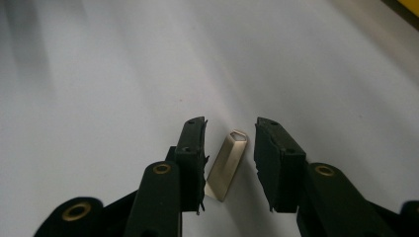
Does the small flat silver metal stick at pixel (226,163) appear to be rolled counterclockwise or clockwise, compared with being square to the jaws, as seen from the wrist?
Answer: CW
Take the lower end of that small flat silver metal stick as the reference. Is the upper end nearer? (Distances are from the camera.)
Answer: No
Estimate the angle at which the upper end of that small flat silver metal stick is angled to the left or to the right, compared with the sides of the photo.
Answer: 23 degrees right
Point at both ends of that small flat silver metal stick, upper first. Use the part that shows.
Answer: (240,130) and (212,197)
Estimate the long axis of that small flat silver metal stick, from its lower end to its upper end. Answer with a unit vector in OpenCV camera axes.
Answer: (0.41, -0.86, 0.32)
